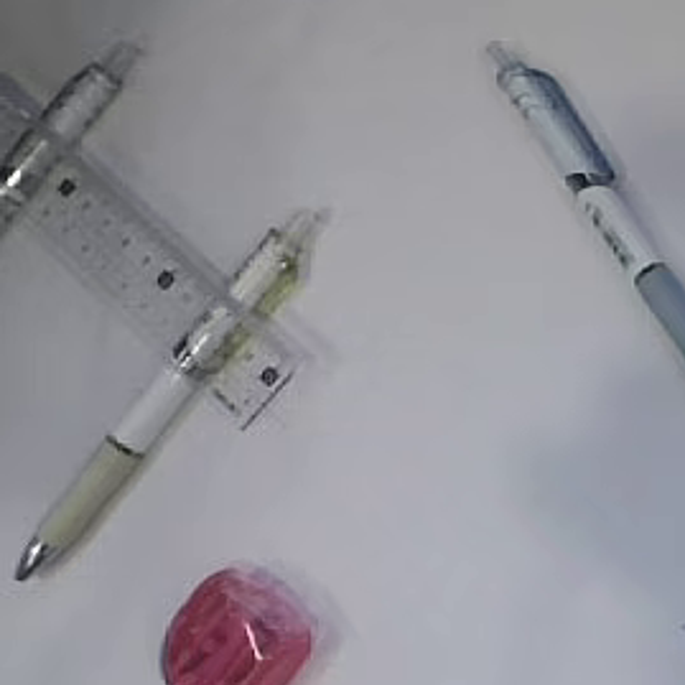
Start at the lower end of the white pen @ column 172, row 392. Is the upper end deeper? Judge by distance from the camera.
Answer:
No.
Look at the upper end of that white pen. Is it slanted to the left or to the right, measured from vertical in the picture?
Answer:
Right.
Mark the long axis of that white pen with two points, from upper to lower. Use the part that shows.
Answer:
column 314, row 214 and column 21, row 582
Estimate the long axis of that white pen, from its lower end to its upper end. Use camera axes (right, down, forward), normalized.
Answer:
x=0.60, y=-0.79, z=-0.08
